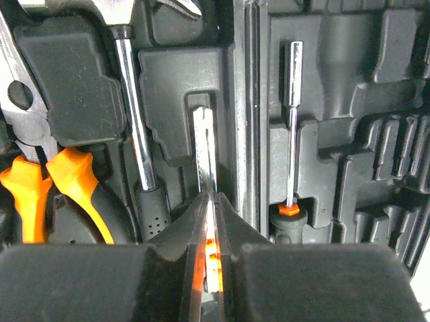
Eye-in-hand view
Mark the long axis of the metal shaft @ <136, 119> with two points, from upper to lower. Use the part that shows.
<122, 39> and <149, 190>
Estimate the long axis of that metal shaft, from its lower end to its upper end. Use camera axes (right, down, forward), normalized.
[-0.07, -0.93, -0.36]
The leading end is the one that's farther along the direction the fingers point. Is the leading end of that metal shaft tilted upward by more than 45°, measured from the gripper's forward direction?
Yes.
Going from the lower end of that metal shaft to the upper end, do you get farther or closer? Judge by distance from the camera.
Closer.
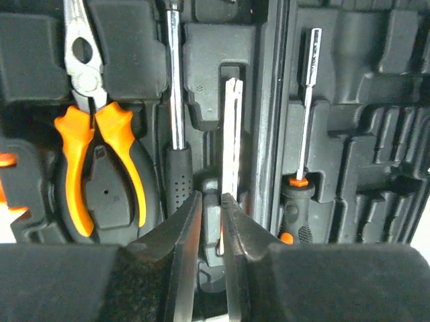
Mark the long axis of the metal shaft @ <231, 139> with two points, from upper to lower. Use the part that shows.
<234, 78> and <228, 199>
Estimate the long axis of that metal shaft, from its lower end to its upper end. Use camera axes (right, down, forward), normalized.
[0.03, -0.97, -0.23]
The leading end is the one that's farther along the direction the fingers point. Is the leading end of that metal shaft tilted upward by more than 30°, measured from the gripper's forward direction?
Yes.
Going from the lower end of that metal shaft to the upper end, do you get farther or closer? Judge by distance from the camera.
Closer.
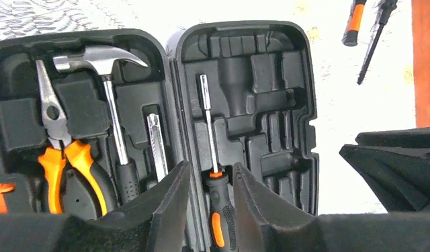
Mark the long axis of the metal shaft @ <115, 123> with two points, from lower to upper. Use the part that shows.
<124, 164> and <107, 80>
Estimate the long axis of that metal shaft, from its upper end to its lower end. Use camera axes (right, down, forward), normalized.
[0.13, 0.98, 0.18]
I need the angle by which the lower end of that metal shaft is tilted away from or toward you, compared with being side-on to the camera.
7° away from me.
